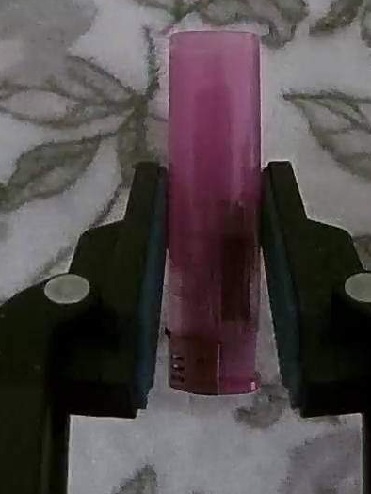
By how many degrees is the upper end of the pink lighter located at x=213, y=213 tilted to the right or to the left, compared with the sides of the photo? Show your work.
Ends: upper x=213, y=29; lower x=212, y=395
Result: 0 deg
